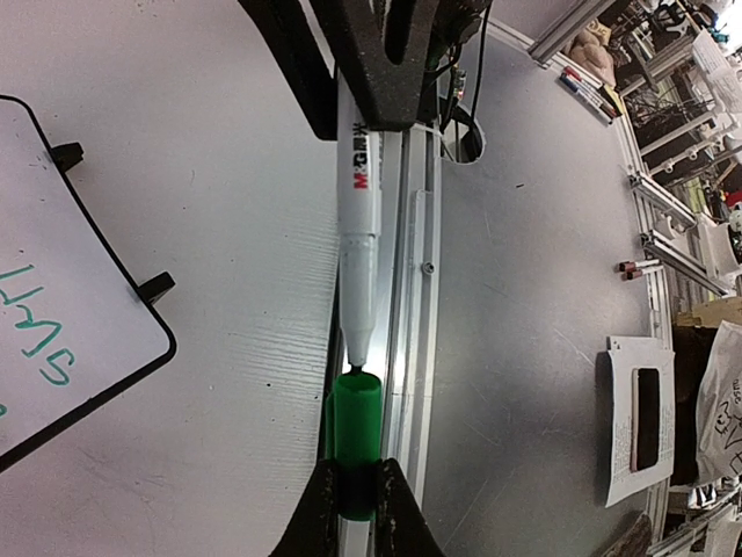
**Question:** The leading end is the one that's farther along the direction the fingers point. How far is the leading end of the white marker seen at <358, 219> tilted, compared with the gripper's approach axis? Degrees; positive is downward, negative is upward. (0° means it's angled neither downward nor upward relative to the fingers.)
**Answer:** -68

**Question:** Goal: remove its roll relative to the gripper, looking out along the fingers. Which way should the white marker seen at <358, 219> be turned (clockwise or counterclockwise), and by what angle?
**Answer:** Turn it CW by 1°

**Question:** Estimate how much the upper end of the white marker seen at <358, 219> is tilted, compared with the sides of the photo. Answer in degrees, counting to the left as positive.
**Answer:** 1

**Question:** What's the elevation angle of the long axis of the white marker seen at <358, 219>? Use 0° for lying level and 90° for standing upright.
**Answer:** 18°

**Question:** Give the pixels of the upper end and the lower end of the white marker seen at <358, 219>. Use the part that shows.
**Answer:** <354, 73> and <361, 366>

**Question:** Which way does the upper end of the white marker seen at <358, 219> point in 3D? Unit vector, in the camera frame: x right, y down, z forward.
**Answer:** [-0.02, -1.00, -0.08]

